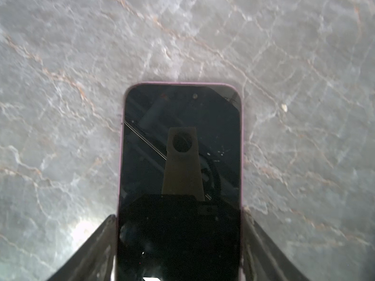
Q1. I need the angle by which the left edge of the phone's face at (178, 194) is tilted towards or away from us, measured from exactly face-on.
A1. 1 degree towards us

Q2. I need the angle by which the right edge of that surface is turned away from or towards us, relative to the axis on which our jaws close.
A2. 0 degrees

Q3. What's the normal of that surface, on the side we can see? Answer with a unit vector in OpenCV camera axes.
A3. x=0.08, y=-0.04, z=-1.00

